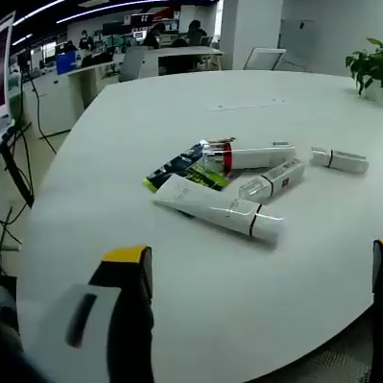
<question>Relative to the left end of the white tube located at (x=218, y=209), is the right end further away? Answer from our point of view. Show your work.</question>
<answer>Ends: right (x=280, y=230); left (x=158, y=182)
Axis, left to right (right, down, forward): x=0.77, y=0.31, z=-0.56
Result: no</answer>
